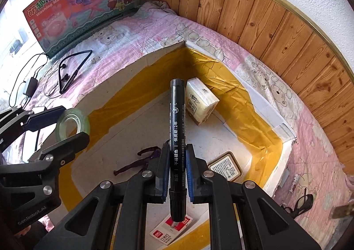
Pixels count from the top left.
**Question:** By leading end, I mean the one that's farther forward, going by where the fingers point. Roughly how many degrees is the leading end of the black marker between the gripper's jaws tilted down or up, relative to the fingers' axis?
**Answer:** 62° up.

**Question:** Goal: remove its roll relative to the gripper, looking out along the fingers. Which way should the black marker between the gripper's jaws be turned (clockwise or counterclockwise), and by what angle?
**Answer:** 0°.

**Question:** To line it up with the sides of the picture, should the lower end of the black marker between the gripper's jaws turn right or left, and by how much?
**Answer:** 0°.

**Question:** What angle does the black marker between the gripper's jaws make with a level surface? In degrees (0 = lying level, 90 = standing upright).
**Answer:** 12°.

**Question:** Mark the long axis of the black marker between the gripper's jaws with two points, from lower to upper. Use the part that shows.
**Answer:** (177,222) and (177,78)

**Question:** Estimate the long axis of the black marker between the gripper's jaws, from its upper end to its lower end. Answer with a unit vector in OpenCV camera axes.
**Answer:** (0.00, 0.99, -0.14)

